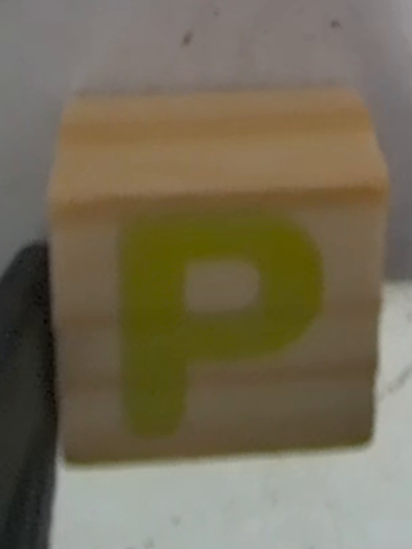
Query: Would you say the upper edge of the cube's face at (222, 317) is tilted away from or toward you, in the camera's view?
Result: Toward.
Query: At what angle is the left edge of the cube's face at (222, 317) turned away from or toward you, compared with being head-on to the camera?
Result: Toward by 4 deg.
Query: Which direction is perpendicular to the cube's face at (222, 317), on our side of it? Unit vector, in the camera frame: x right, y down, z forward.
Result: x=0.03, y=0.65, z=-0.76
